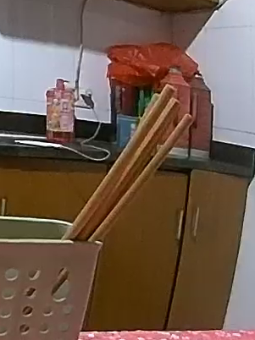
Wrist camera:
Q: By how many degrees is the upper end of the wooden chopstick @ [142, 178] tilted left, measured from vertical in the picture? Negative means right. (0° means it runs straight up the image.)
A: -38
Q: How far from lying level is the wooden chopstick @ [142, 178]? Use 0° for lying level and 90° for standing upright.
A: 58 deg.
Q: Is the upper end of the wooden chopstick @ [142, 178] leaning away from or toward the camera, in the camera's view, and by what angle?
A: Toward by 6 deg.
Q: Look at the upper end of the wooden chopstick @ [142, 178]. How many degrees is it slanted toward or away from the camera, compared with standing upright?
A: Toward by 3 deg.
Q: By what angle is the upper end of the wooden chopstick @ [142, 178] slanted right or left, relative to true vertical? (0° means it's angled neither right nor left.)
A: Right by 31 deg.
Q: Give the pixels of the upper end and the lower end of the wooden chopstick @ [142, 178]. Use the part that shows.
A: [190, 115] and [92, 240]
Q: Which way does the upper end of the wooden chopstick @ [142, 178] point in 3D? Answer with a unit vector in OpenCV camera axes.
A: x=0.63, y=-0.77, z=-0.11
